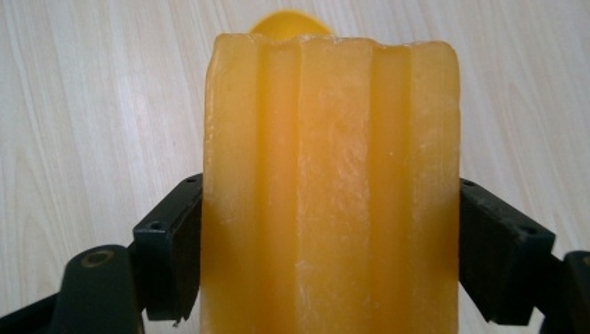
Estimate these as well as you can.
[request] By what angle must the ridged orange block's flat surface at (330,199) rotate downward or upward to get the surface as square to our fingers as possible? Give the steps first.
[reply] Normal (right, down, forward): [-0.02, -0.04, -1.00]
Fingers: [-0.01, -0.31, 0.95]
Result: Turn it 20° down.
